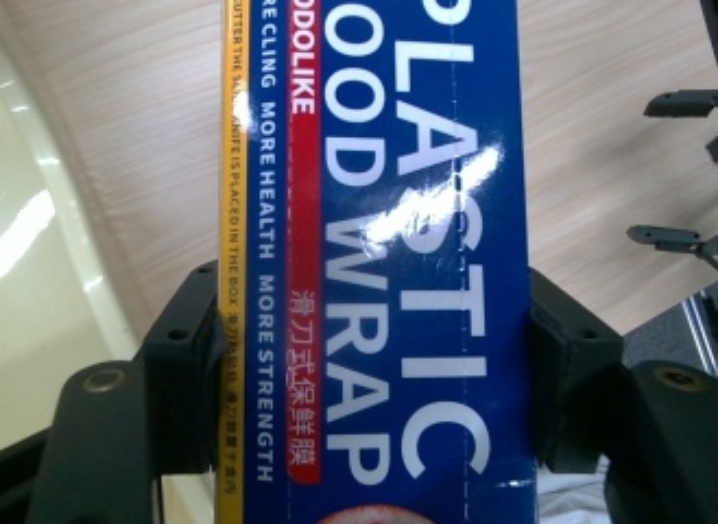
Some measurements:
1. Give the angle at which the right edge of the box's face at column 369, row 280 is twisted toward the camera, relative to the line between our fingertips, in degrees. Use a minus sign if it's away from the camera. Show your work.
Normal (right, down, forward): (0.14, -0.12, -0.98)
Line between the fingertips: (1.00, 0.00, 0.10)
Result: -2
